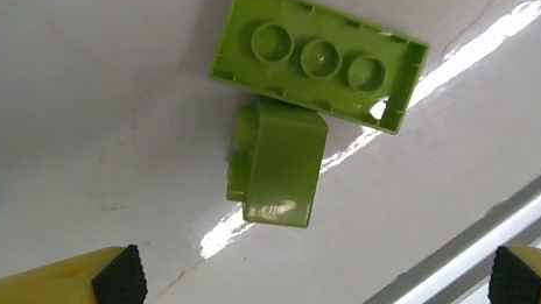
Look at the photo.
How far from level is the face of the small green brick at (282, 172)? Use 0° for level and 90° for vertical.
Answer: 1°
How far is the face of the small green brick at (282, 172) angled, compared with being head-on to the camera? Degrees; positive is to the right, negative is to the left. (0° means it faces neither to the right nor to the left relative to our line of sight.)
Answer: 7
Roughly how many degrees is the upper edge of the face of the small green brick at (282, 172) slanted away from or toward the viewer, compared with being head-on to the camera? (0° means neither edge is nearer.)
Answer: 20° toward
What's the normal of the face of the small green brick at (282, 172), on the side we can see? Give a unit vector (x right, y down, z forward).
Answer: x=0.09, y=0.30, z=-0.95
